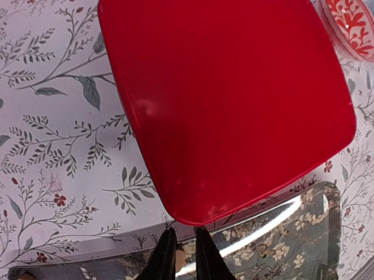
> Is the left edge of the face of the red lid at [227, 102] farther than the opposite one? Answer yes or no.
No
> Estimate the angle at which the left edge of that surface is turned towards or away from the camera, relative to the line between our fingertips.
Towards the camera by 7°
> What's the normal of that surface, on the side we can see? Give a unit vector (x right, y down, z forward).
x=0.12, y=0.03, z=-0.99
